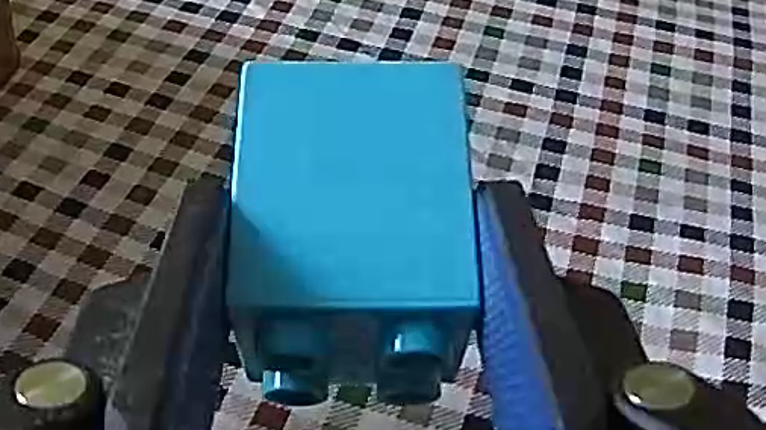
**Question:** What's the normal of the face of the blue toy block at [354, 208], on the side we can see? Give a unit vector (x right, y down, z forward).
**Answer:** x=0.00, y=-0.47, z=-0.88

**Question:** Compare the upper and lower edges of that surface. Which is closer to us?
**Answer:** The lower edge.

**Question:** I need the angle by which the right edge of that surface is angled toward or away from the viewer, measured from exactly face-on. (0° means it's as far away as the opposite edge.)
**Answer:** Toward the viewer by 2°.

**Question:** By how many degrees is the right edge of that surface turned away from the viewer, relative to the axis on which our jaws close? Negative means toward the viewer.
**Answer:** -2

